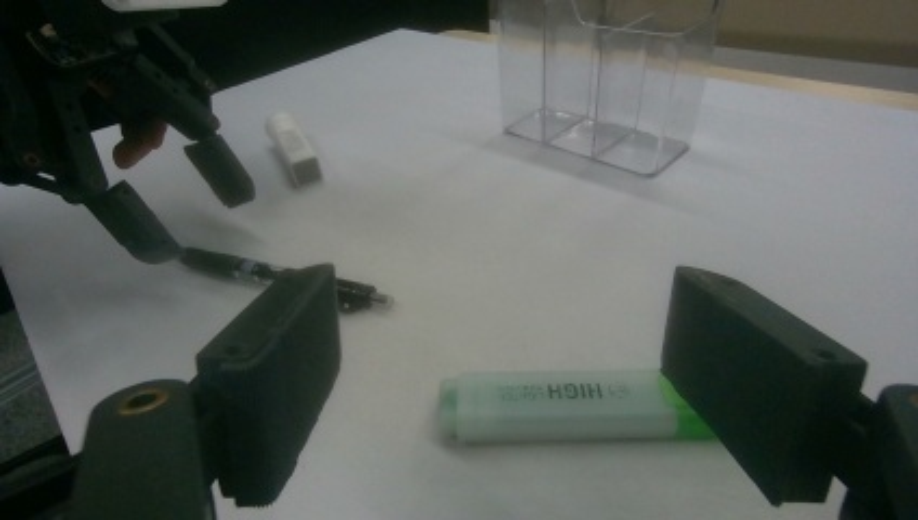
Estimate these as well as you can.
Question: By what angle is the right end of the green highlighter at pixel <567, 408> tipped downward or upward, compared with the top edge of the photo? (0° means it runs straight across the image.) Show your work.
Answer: Ends: right <710, 407>; left <438, 409>
Result: 0 deg

